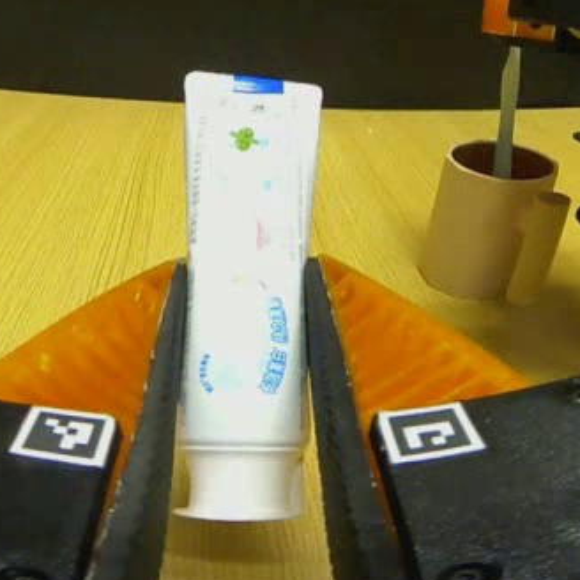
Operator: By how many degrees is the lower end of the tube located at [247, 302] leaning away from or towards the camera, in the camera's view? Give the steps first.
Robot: Ends: lower [236, 521]; upper [257, 74]
Axis, upper to lower (right, down, forward): (-0.01, 0.99, -0.16)
Result: 9 deg towards the camera.
